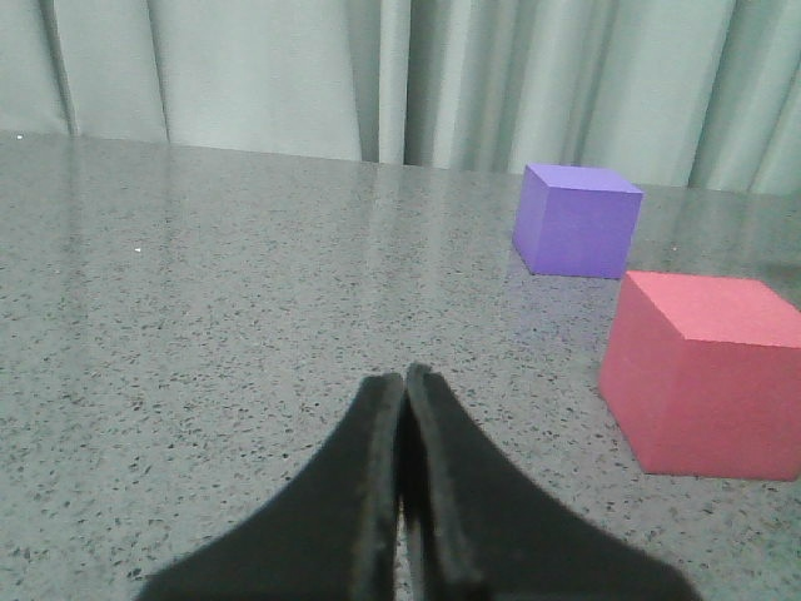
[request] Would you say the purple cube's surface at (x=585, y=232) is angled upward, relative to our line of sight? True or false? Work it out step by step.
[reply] Normal (right, down, forward): [0.03, 0.46, -0.89]
Result: false
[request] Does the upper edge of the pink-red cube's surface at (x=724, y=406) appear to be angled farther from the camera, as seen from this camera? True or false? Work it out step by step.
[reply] Normal (right, down, forward): [-0.01, 0.44, -0.90]
Result: false
